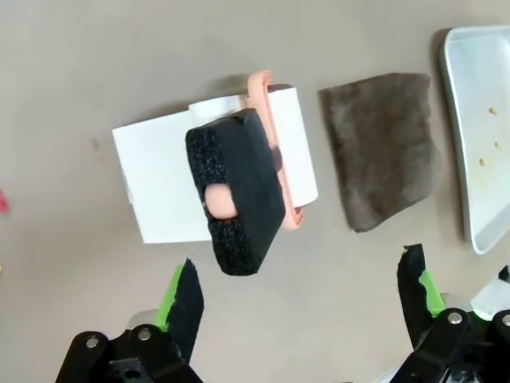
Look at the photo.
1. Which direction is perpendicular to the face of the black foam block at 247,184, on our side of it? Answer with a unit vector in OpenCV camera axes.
(0.92, -0.17, -0.36)
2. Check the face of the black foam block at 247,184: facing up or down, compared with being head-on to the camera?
Up
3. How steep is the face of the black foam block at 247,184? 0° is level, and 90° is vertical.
46°
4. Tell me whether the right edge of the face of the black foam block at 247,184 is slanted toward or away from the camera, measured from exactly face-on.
Away from the camera
